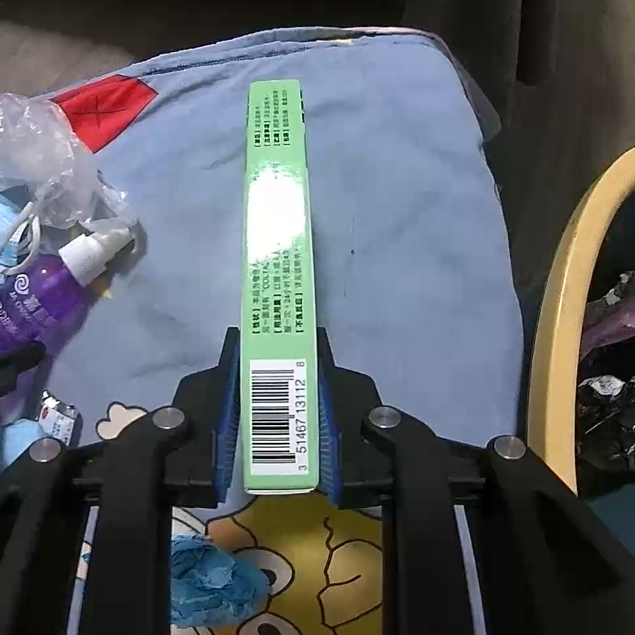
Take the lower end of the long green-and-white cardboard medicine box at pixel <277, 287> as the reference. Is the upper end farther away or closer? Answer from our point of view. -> Farther away.
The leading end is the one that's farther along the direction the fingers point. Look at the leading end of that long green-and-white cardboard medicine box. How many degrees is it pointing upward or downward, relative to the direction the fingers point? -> Upward by 53 deg.
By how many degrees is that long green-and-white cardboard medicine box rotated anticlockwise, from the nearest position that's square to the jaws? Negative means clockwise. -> 1
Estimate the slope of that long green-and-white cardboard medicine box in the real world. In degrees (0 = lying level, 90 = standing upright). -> 1 deg.
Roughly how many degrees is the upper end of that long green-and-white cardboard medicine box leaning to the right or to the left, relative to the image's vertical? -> To the left by 1 deg.
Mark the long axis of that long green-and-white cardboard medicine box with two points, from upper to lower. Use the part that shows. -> <273, 79> and <281, 494>
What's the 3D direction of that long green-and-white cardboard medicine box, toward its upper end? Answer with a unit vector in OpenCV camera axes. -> x=-0.05, y=-0.98, z=0.21
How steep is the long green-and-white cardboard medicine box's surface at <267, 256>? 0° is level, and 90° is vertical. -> 8 deg.
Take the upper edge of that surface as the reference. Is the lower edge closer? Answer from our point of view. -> Yep.
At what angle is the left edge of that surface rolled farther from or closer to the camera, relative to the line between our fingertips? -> Farther from the camera by 3 deg.
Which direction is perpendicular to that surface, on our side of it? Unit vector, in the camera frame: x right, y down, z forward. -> x=0.04, y=-0.21, z=-0.98
